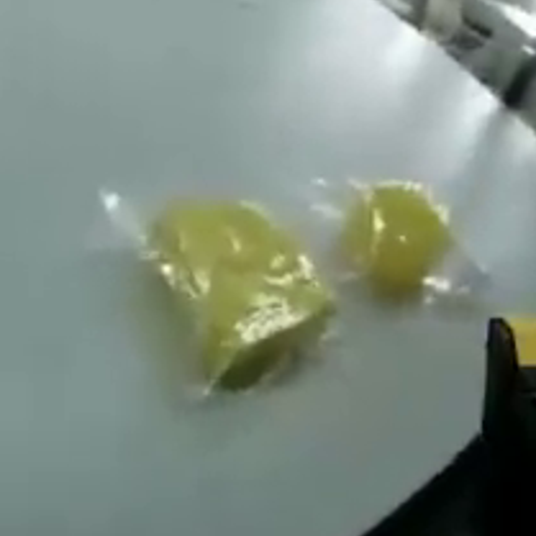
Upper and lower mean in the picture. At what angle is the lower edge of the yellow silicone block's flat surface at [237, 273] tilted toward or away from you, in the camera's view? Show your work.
Normal (right, down, forward): x=0.44, y=-0.55, z=-0.71
Result: toward me by 36 deg
